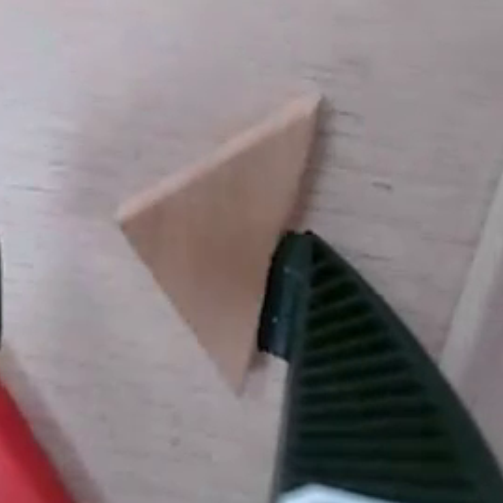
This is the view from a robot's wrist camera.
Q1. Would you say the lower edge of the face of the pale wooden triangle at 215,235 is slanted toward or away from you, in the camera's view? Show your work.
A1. Normal (right, down, forward): x=0.01, y=0.36, z=-0.93
Result: Away.

